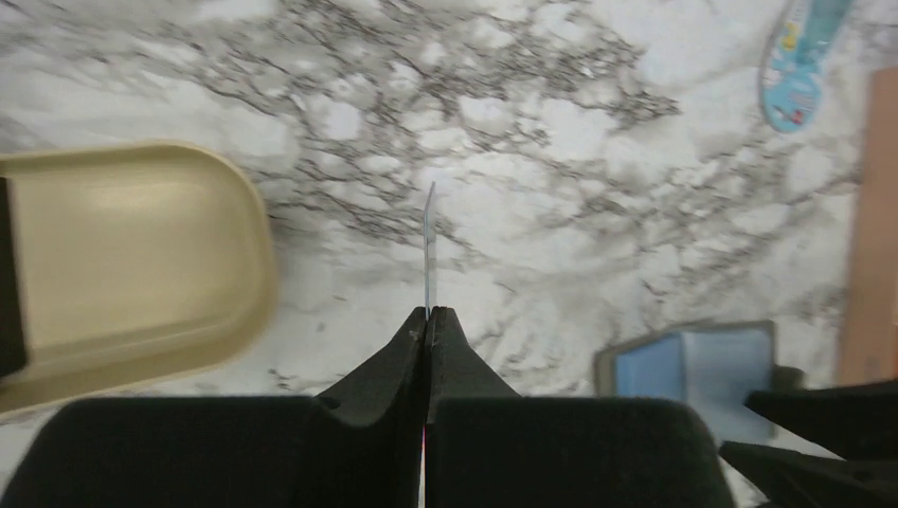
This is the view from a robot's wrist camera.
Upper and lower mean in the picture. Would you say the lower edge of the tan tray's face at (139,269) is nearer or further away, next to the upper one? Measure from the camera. Further away.
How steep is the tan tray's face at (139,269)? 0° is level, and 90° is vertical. 1 deg.
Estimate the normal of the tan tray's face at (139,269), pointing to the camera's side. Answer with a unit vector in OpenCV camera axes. x=0.39, y=0.13, z=-0.91
